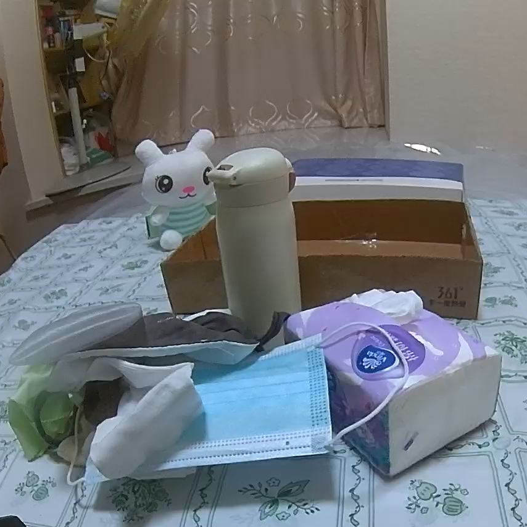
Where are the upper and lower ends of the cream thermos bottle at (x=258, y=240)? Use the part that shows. (x=248, y=148) and (x=270, y=333)
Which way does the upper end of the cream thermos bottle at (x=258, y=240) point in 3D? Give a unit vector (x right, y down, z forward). x=-0.12, y=-0.92, z=-0.37
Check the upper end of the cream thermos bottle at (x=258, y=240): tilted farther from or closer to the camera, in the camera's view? closer to the camera
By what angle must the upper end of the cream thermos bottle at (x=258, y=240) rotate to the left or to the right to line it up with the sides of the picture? turn it 7 deg to the right
